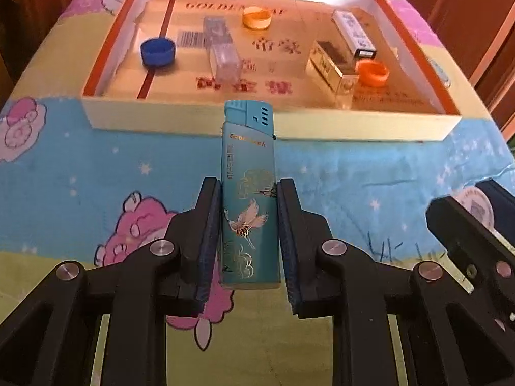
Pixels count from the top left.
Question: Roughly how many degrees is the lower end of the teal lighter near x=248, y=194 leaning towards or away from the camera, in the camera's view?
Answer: Towards the camera by 19°

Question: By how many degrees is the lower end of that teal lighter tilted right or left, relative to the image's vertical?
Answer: 0°

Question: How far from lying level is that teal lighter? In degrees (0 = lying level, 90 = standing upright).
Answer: 9°

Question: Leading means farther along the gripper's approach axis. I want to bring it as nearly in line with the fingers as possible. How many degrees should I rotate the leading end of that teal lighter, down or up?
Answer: Turn it down by 41°

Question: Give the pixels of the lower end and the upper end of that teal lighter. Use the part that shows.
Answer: x=248, y=289 and x=249, y=99

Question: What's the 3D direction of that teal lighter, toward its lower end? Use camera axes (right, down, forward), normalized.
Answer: (0.00, 0.95, -0.31)

